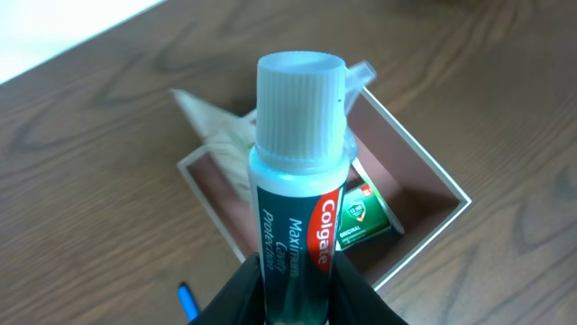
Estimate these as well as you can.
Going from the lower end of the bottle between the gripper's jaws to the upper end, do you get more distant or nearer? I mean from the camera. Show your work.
Ends: upper column 297, row 52; lower column 298, row 324
Axis, lower to upper (right, down, forward): [-0.01, -0.92, -0.39]
Result: Nearer
